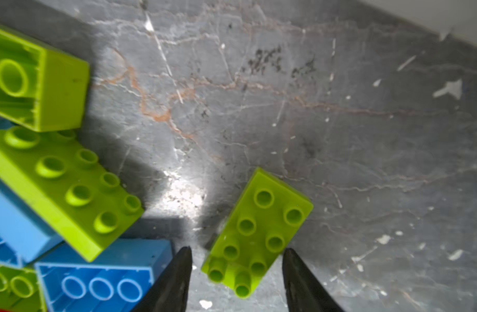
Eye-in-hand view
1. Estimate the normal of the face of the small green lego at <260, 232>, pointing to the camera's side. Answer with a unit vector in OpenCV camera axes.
(-0.13, 0.18, -0.97)
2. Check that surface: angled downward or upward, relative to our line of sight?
Down
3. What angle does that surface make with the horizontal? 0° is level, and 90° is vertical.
3 degrees
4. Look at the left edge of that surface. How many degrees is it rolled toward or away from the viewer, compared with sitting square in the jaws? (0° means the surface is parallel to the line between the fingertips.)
Away by 8 degrees
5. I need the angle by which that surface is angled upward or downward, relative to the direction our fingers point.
Up by 16 degrees
